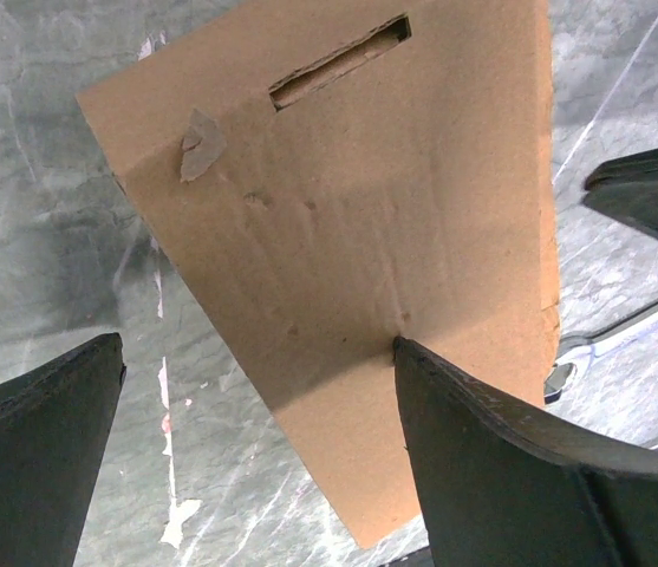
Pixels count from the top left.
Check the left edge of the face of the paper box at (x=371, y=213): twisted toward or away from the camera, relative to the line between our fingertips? toward
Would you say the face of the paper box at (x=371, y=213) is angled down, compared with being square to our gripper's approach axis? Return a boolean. false
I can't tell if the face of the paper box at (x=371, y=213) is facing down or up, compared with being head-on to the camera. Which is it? down
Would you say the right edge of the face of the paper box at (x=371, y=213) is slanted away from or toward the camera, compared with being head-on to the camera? away
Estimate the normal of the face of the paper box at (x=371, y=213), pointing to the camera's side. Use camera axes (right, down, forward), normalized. x=0.48, y=0.51, z=-0.71
